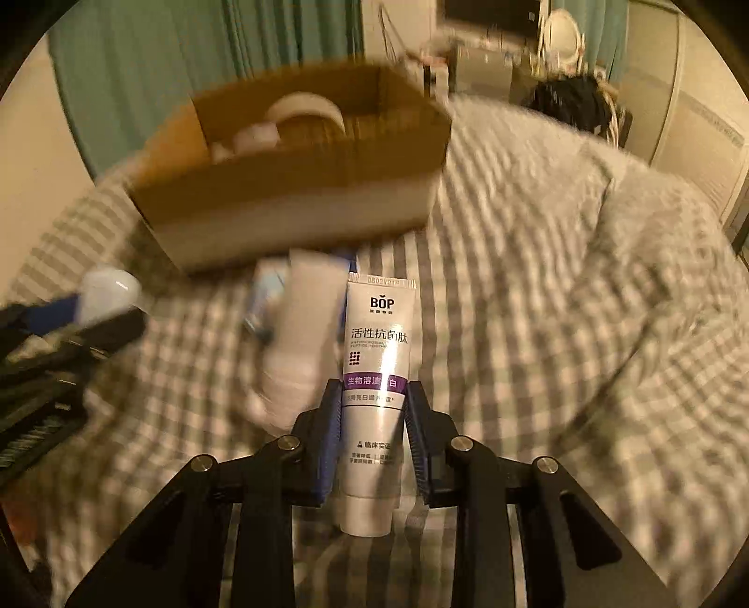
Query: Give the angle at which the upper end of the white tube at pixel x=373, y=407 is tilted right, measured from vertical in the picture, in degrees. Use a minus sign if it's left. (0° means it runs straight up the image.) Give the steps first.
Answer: Ends: upper x=382, y=274; lower x=364, y=536
Result: 4
